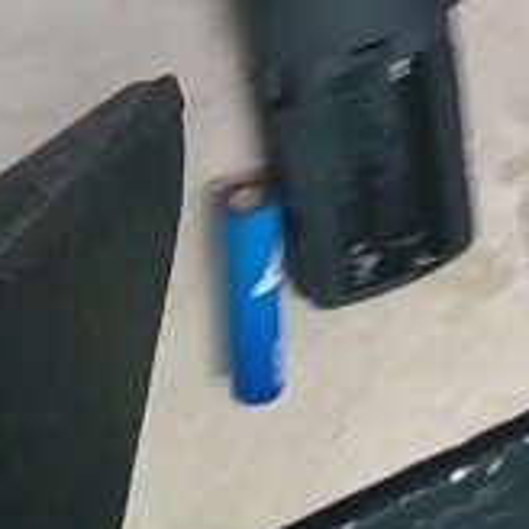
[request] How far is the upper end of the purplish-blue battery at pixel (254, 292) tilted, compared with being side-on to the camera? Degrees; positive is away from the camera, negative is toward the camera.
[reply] -38
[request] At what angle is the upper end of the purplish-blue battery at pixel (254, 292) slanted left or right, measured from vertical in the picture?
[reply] Left by 1°
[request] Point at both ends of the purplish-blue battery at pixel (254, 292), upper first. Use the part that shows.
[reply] (252, 184) and (256, 405)
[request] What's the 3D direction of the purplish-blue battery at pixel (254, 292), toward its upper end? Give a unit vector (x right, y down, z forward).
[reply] [-0.03, -0.80, -0.60]
